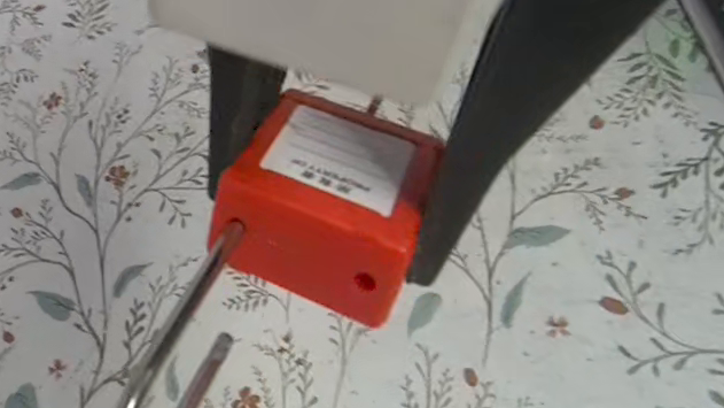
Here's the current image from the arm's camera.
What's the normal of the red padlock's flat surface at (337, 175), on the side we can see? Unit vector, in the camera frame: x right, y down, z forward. [0.25, -0.77, -0.58]
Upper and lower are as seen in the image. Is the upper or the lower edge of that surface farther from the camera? the upper edge
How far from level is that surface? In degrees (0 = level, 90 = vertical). 23°
